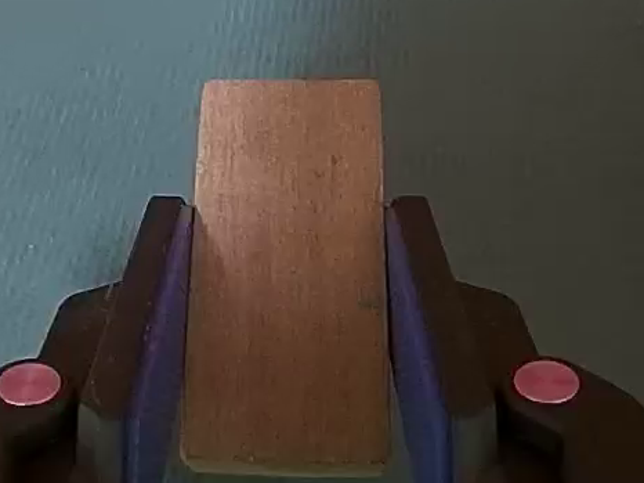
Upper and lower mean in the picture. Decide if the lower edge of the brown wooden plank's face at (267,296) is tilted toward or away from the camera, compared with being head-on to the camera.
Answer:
Toward
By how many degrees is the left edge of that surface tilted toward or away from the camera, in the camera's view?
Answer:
4° away
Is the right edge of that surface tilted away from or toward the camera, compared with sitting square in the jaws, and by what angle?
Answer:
3° toward
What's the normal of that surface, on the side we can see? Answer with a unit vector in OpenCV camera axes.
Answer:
[0.00, -0.35, -0.94]
